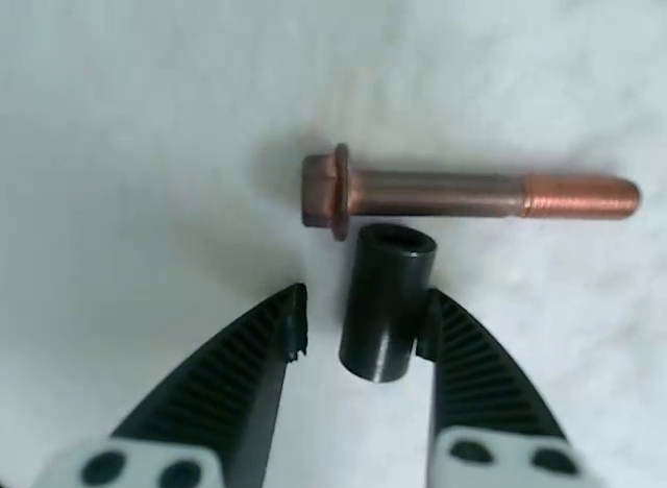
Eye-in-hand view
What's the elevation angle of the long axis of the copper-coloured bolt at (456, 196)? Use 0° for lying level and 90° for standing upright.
4 degrees
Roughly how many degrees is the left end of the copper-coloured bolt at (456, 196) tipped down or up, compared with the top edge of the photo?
up by 1 degree
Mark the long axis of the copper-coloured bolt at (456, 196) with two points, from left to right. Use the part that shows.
(301, 193) and (640, 199)
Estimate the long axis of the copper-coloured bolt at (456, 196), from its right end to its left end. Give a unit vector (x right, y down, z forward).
[-1.00, -0.02, 0.00]
